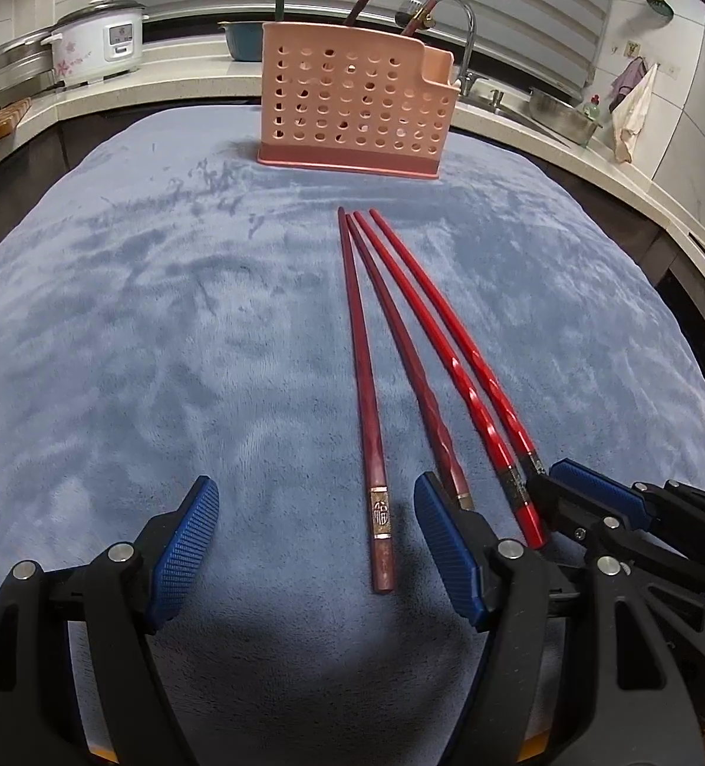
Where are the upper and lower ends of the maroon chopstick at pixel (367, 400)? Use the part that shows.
(338, 207) and (385, 593)

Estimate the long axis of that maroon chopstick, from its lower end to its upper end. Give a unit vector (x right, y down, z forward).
(-0.09, -0.83, 0.55)

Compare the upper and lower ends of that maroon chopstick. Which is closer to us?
the lower end

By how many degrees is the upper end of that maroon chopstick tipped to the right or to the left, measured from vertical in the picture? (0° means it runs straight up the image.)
to the left by 7°

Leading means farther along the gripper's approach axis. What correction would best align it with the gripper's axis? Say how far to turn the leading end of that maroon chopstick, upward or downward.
turn it downward by 41°

